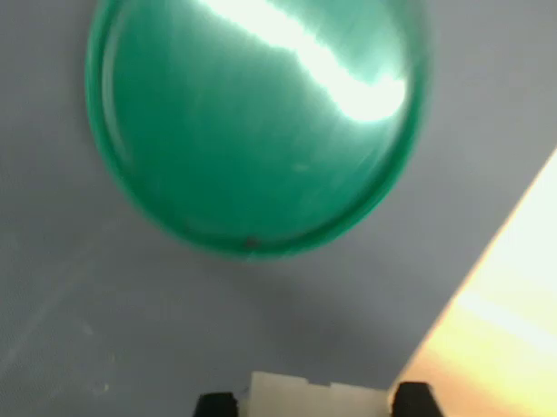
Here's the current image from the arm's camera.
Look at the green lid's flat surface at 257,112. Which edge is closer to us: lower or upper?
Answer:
upper
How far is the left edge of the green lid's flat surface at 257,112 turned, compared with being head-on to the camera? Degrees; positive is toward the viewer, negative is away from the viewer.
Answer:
0
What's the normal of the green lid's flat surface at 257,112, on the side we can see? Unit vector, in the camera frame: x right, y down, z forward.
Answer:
[0.03, 0.31, -0.95]
